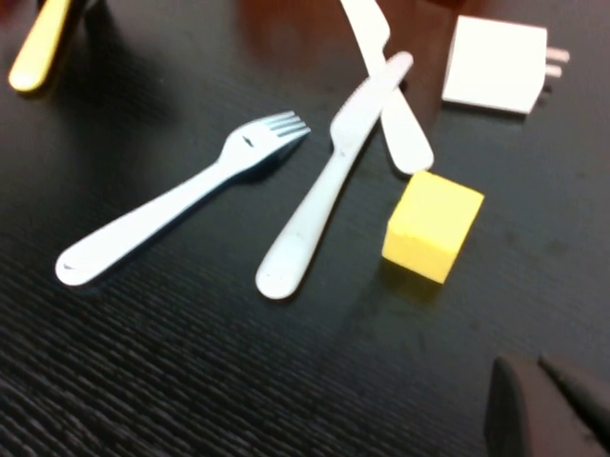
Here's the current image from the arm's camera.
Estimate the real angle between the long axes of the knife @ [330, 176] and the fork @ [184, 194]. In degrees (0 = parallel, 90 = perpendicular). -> 27 degrees
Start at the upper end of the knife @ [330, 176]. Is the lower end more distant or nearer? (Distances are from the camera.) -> nearer
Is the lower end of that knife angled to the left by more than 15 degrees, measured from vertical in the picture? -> yes
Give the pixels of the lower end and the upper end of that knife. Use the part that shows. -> [270, 298] and [394, 46]
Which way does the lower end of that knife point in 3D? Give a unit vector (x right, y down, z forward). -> [-0.40, 0.81, -0.43]
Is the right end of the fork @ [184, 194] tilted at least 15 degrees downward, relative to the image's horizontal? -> no
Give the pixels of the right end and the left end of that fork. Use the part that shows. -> [298, 112] and [61, 281]
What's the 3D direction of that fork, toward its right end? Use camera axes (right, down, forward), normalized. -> [0.76, -0.60, 0.24]
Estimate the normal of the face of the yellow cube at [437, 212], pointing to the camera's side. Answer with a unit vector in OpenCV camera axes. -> [-0.03, -0.43, -0.90]
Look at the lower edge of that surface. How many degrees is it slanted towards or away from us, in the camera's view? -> towards by 27 degrees
